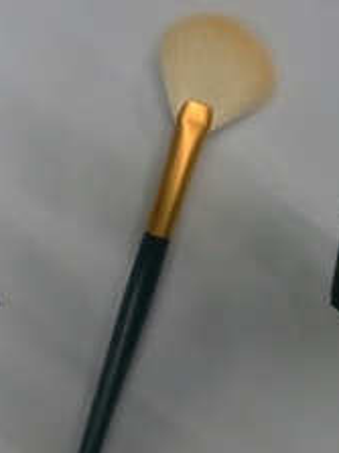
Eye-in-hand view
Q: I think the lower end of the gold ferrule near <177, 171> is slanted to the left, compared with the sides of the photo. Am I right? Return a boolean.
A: True
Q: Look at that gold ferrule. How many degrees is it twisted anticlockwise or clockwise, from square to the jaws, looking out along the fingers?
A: 16° clockwise
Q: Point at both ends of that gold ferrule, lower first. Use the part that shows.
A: <157, 236> and <198, 102>
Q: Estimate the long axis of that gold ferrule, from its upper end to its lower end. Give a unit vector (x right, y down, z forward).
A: (-0.29, 0.95, 0.12)
